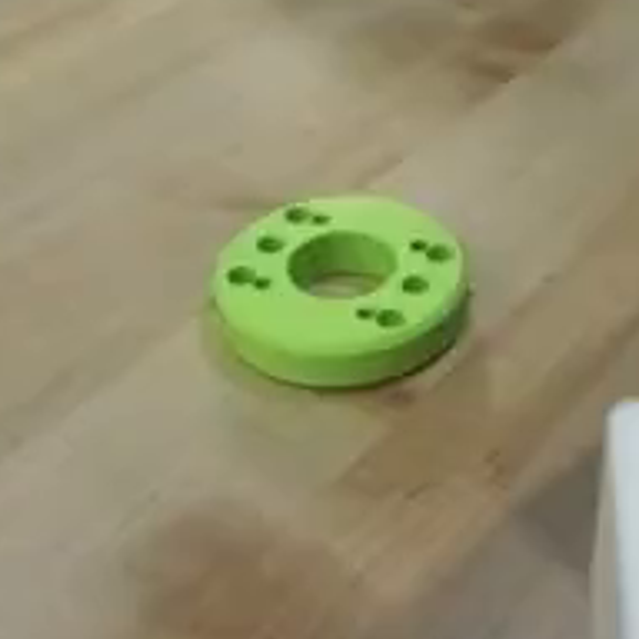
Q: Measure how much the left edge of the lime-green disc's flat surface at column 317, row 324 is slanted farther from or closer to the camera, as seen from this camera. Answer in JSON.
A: {"direction": "farther", "degrees": 8}
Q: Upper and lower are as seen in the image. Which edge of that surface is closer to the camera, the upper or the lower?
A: the lower edge
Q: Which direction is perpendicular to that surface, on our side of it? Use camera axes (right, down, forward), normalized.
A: x=-0.09, y=-0.75, z=-0.66
